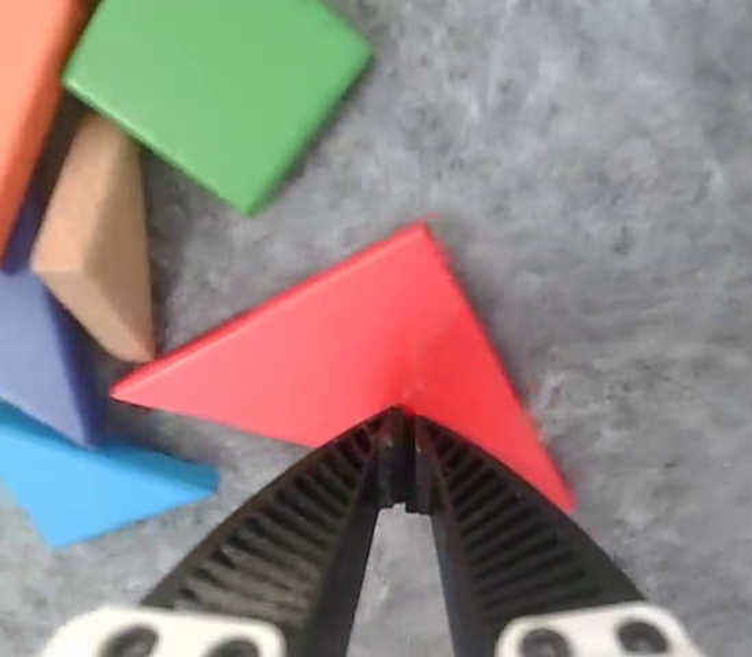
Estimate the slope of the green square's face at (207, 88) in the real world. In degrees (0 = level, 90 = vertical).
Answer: 6 degrees
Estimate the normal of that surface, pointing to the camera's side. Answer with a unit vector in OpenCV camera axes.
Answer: (0.02, 0.39, -0.92)
